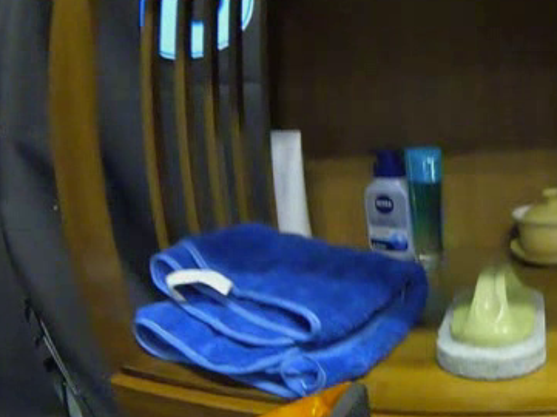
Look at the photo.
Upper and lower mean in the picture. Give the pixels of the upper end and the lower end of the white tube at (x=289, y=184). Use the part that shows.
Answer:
(x=285, y=129) and (x=295, y=238)
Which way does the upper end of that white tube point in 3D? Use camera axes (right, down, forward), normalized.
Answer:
x=-0.10, y=-0.98, z=-0.17
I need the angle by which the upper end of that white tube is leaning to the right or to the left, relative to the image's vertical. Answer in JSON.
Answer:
{"direction": "left", "degrees": 6}
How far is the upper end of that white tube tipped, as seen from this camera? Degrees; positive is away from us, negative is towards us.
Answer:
-7
